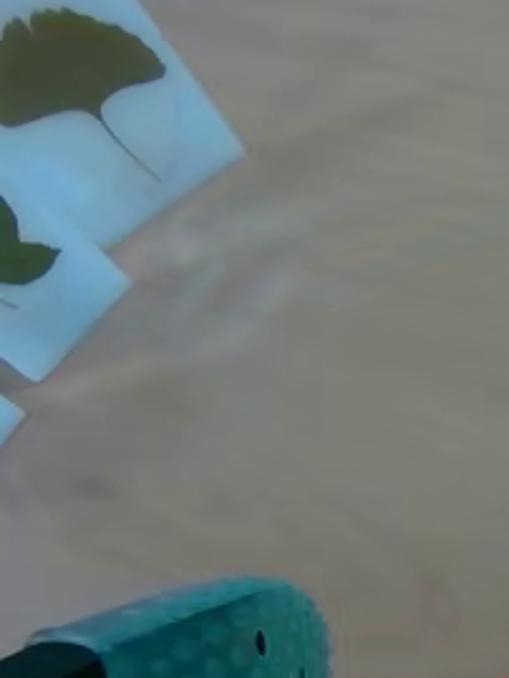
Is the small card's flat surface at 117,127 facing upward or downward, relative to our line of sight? Down.
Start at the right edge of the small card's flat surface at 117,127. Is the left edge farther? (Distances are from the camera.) No.
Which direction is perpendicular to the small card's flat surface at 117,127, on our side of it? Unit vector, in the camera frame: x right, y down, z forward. (0.45, 0.38, -0.81)
